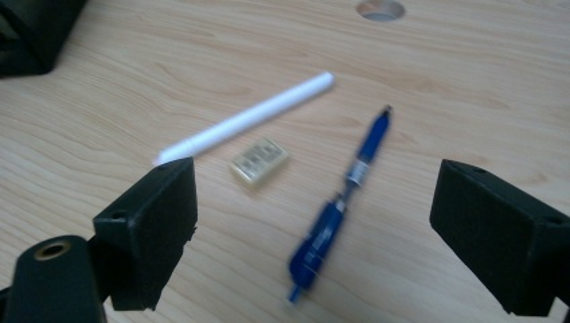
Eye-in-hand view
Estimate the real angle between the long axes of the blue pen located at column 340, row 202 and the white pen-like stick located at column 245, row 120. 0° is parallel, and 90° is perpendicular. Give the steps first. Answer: Ends: lower column 287, row 299; upper column 391, row 107
Axis, upper to lower (right, down, forward): [-0.51, 0.72, -0.47]
Other ends: right column 333, row 77; left column 154, row 165
Other axis, left to right: [0.83, -0.47, 0.29]
Result: 26 deg.
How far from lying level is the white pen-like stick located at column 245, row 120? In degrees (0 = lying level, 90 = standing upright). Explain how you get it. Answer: Ends: right column 333, row 77; left column 154, row 165
Axis, left to right (right, down, forward): [0.83, -0.47, 0.29]
Up: [-0.04, -0.58, -0.81]
Result: 0 deg.
